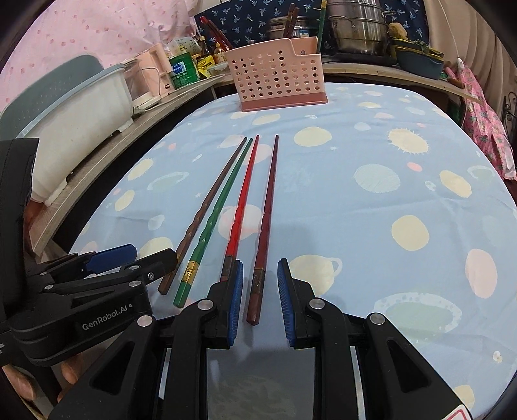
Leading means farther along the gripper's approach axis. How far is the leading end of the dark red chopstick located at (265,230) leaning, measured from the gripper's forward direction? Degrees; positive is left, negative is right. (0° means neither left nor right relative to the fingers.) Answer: -8
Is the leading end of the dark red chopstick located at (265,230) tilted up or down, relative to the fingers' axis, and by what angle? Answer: 35 degrees up
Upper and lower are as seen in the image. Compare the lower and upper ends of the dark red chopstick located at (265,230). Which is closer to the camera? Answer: lower
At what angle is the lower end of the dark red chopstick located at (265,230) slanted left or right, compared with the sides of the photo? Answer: 8 degrees left
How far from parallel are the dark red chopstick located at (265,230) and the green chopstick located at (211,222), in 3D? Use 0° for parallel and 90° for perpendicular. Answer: 5 degrees
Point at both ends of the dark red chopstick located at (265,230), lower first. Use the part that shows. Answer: (252,325) and (277,134)
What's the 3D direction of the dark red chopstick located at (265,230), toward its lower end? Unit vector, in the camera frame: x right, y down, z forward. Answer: x=-0.13, y=0.73, z=-0.67
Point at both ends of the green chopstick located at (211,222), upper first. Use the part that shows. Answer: (251,139) and (177,307)
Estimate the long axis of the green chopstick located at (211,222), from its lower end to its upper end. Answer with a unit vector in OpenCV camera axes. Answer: x=0.21, y=-0.74, z=0.64
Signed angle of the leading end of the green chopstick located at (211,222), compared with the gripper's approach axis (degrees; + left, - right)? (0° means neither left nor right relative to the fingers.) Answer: -15
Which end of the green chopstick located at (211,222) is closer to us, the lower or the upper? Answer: lower
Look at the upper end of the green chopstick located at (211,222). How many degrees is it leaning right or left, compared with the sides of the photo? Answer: 24 degrees right
